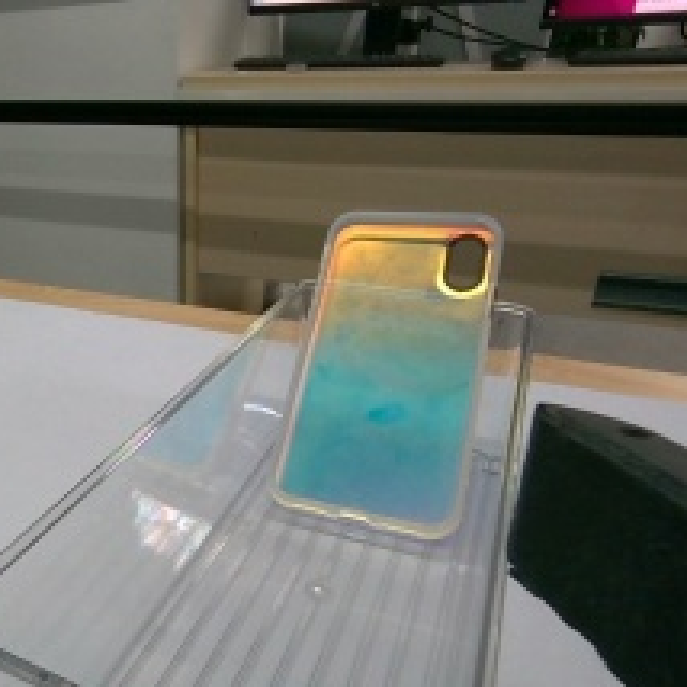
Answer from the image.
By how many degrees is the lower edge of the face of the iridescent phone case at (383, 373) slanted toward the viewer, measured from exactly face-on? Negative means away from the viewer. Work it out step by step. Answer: Normal (right, down, forward): x=-0.03, y=-0.45, z=-0.89
Result: 24
